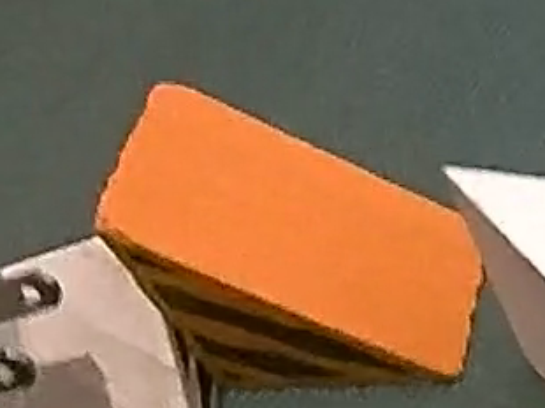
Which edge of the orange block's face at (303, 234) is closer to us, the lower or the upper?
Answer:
lower
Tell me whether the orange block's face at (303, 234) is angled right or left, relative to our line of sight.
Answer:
right
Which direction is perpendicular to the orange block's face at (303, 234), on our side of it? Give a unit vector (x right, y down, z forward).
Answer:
(0.32, -0.50, -0.81)
